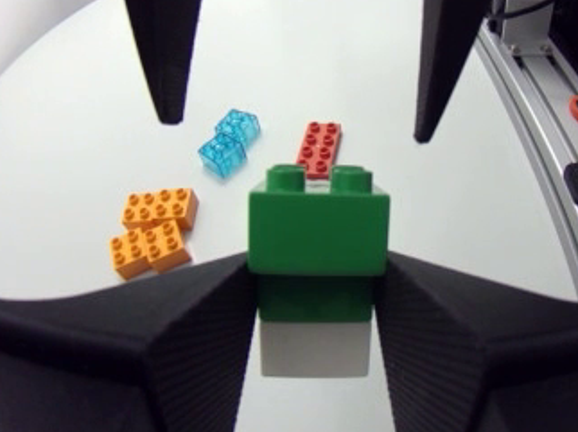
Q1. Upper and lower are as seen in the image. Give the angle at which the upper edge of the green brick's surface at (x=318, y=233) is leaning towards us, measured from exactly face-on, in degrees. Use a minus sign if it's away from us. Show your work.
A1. Normal (right, down, forward): (-0.06, 0.14, -0.99)
Result: 10

